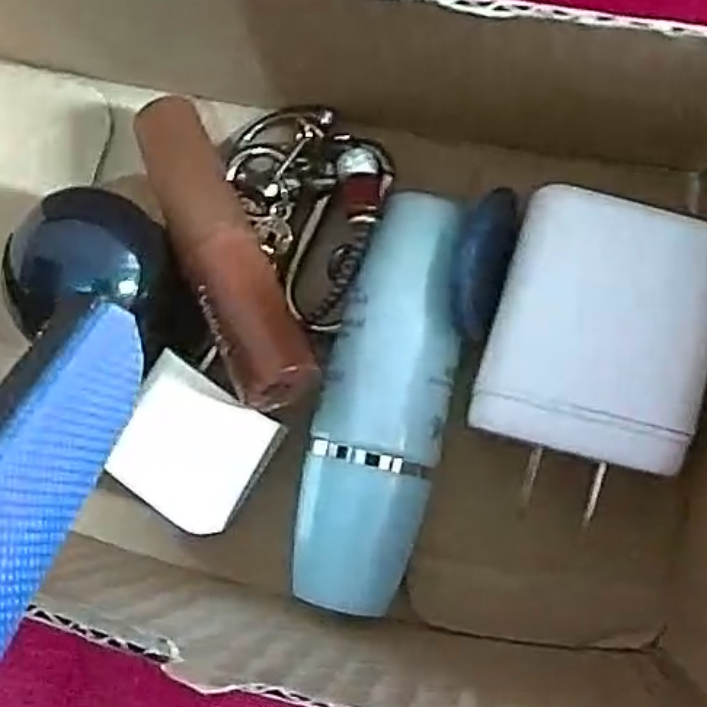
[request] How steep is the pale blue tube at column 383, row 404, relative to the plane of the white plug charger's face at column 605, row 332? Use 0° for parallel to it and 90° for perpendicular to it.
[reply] 3°
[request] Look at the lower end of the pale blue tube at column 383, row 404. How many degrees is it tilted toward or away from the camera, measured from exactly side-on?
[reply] 3° toward
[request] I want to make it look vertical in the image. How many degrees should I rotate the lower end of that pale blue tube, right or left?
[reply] Turn it 10° right
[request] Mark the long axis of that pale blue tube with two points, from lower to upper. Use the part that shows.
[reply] column 346, row 613 and column 423, row 193
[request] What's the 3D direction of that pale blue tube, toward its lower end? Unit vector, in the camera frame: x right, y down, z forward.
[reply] (-0.20, 0.97, -0.10)
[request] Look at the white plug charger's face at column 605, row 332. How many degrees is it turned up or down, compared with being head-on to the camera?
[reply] 6° up
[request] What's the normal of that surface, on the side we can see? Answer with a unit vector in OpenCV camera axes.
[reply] (-0.18, -0.09, -0.98)
